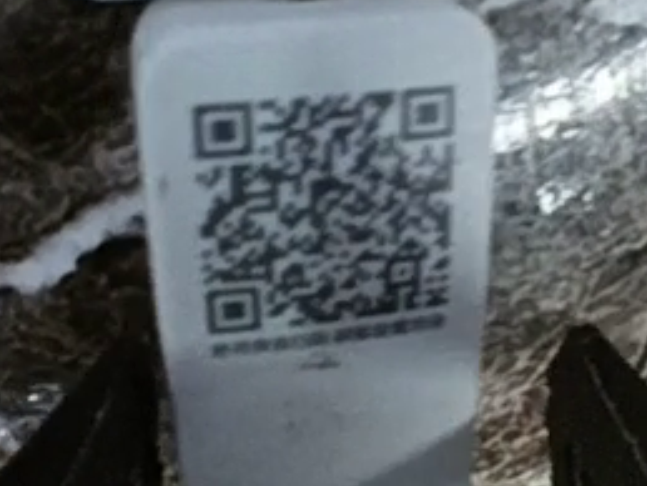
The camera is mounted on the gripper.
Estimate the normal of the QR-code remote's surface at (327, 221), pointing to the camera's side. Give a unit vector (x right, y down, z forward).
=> [0.19, 0.45, -0.87]
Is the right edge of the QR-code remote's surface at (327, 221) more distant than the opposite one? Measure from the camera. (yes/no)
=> Yes.
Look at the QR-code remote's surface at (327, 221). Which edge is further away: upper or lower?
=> Lower.
